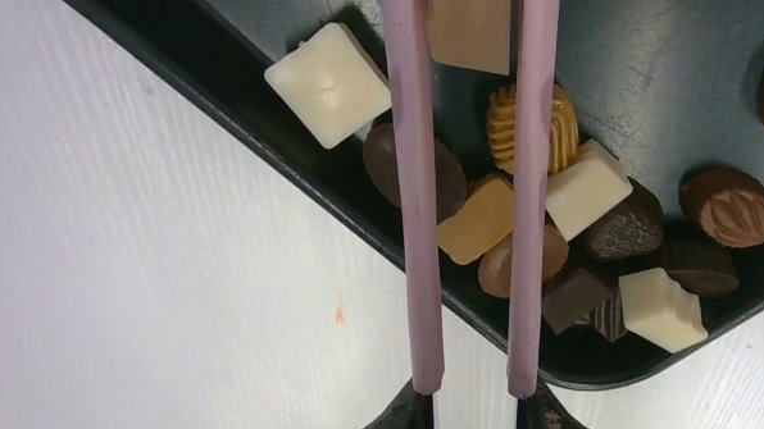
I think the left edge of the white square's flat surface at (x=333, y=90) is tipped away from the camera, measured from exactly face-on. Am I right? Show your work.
Normal (right, down, forward): x=-0.09, y=0.46, z=-0.88
Result: yes
